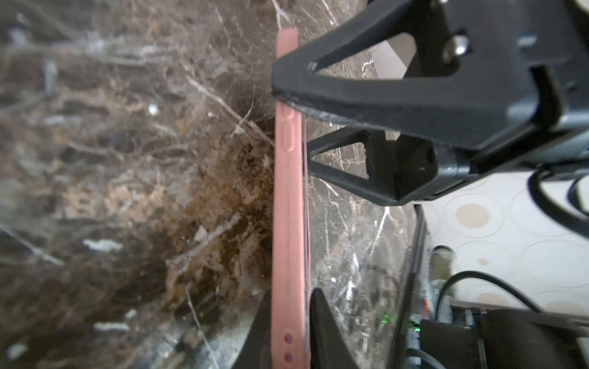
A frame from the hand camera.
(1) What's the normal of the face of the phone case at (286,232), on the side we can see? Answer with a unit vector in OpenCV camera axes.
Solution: x=-0.06, y=-0.31, z=-0.95
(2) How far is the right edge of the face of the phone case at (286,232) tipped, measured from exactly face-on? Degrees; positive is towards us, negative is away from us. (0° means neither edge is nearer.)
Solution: 5
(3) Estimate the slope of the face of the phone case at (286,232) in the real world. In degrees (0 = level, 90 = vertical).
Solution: 52°
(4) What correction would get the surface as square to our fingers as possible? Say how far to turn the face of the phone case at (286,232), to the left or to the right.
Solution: Turn it 6° right
